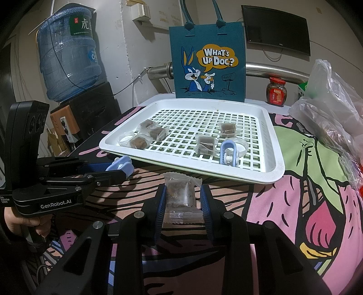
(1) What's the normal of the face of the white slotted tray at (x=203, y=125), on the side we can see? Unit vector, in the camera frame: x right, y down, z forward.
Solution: (-0.11, -0.80, -0.59)
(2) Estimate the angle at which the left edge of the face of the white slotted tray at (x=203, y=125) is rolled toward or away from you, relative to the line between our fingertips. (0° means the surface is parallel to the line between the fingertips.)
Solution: 6 degrees away
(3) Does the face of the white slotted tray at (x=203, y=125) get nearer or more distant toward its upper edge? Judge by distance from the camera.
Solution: more distant
